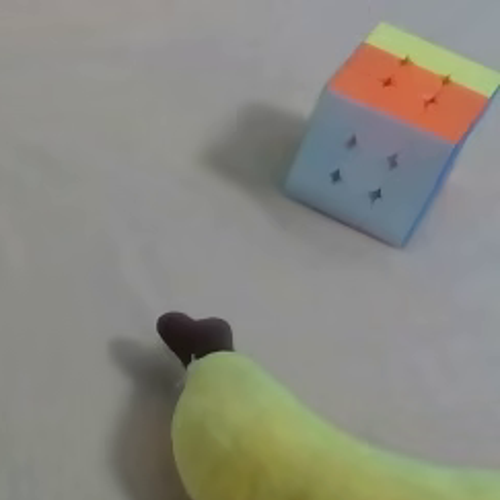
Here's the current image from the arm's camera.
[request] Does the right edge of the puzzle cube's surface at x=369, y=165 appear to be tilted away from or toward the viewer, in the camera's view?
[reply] toward
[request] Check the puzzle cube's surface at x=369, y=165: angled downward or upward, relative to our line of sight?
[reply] down
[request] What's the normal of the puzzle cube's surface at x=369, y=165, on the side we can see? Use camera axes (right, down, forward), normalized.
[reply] [-0.40, 0.52, -0.76]
